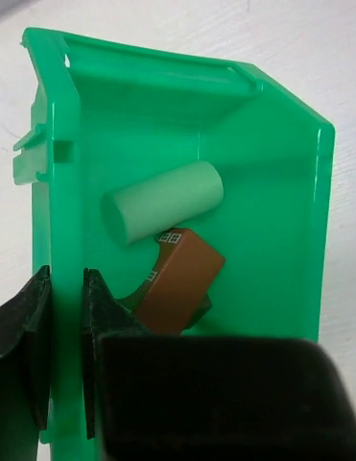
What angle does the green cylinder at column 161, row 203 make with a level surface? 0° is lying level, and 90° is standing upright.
27 degrees

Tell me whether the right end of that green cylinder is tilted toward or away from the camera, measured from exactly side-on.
Away

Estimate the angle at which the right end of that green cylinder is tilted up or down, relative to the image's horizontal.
24 degrees up

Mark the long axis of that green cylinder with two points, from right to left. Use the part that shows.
column 219, row 176 and column 106, row 228

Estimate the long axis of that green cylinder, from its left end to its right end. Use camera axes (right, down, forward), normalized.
x=0.82, y=-0.40, z=0.41

